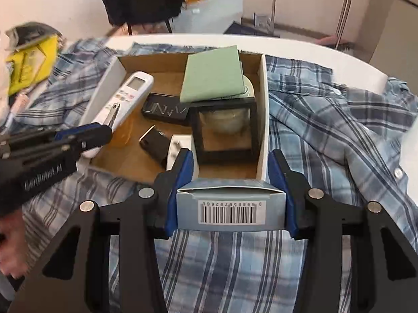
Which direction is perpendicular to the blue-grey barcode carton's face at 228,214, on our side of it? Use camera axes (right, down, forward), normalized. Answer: (-0.14, -0.01, -0.99)
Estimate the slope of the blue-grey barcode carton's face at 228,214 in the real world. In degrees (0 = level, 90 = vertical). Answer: 21 degrees.
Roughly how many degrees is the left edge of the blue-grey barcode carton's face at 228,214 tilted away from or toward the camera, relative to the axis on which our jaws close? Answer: 3 degrees away from the camera.
